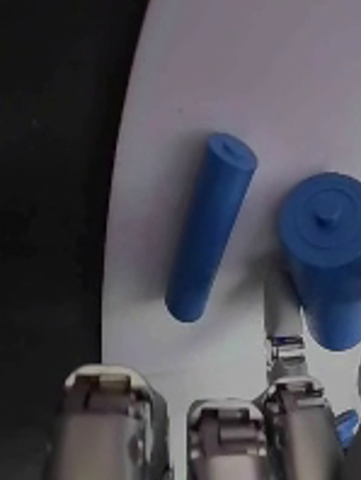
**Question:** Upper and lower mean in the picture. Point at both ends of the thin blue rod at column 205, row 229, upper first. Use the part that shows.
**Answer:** column 236, row 138 and column 180, row 321

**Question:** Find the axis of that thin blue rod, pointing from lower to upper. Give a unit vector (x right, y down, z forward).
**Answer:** [0.24, -0.77, -0.58]

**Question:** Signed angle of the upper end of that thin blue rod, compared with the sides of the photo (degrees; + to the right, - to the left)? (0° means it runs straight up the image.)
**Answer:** 17

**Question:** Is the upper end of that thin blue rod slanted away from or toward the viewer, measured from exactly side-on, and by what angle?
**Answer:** Toward by 35 degrees

